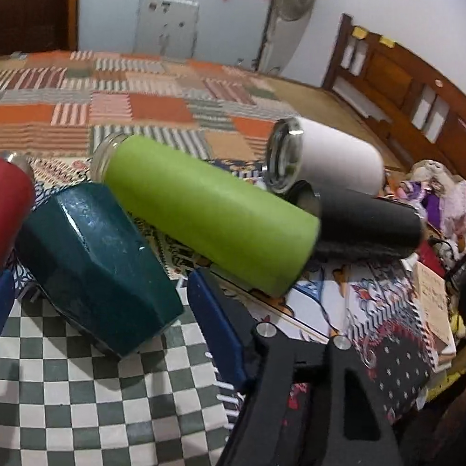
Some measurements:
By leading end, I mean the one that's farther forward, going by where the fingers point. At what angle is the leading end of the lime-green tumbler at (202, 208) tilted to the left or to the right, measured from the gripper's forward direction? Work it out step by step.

Ends: left (97, 148); right (303, 270)
Axis, right to left (right, down, forward): [-0.86, -0.51, 0.04]
Fingers: [-0.43, -0.38, 0.82]
Result: Left by 51°.

